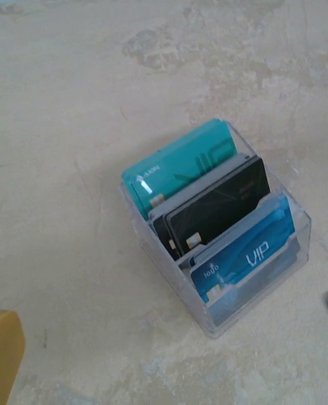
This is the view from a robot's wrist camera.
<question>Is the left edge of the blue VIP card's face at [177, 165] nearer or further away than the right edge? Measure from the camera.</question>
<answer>nearer</answer>
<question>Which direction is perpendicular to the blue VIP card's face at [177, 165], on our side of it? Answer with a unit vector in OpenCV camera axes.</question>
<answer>(0.39, 0.14, -0.91)</answer>
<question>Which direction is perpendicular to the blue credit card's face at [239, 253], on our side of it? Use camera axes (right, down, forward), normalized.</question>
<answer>(0.41, 0.21, -0.89)</answer>
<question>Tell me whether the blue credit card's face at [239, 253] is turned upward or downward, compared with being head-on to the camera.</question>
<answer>down</answer>
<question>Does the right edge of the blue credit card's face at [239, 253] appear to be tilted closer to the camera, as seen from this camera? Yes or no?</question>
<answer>no</answer>
